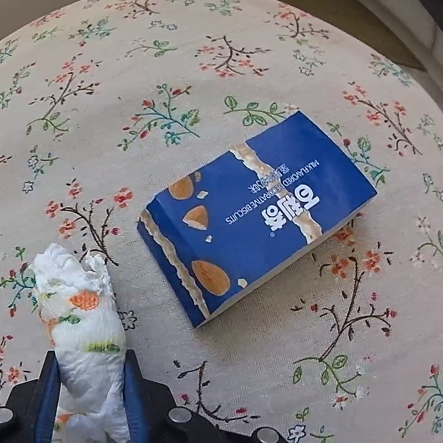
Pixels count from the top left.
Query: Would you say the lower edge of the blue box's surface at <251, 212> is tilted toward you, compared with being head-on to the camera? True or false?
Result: true
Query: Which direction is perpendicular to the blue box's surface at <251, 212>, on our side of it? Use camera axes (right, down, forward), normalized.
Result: [-0.06, -0.40, -0.92]
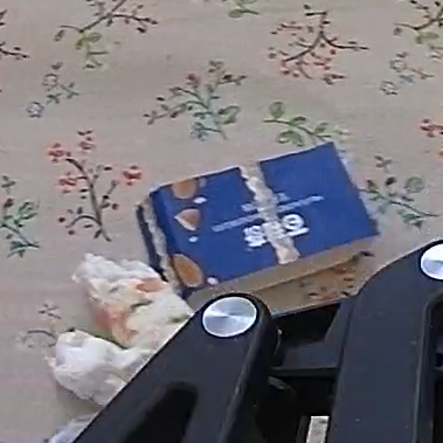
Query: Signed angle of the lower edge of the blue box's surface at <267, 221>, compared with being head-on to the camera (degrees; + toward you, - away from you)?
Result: 29
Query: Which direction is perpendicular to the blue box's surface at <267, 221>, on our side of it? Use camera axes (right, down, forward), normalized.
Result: [-0.12, -0.49, -0.86]
